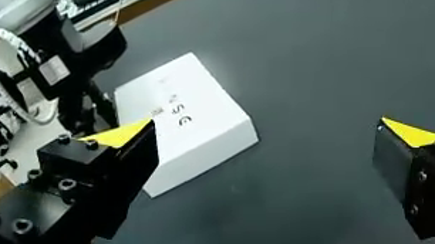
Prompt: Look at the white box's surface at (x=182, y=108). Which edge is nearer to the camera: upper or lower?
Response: The lower edge.

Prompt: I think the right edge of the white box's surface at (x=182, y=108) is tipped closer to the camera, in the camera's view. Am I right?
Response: Yes.

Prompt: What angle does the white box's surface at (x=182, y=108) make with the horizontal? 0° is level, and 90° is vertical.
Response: 1 degree.

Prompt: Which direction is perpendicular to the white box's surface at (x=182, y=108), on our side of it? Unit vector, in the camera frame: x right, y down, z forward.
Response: (-0.33, -0.70, -0.64)

